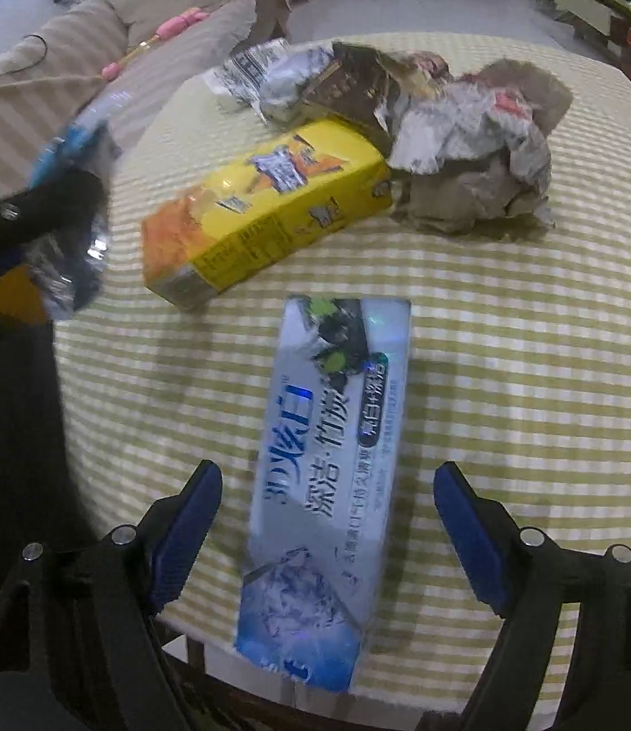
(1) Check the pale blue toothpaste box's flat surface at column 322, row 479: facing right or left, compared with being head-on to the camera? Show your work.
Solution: Normal (right, down, forward): x=-0.28, y=-0.26, z=-0.92
Result: Left.
